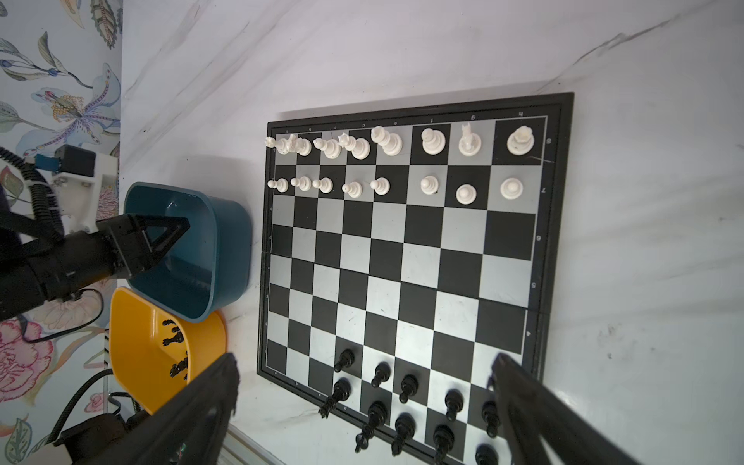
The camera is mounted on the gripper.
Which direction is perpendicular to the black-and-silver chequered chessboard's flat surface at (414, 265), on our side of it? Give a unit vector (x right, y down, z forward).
[-0.43, 0.06, -0.90]
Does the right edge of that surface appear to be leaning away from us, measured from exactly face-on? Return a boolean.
False
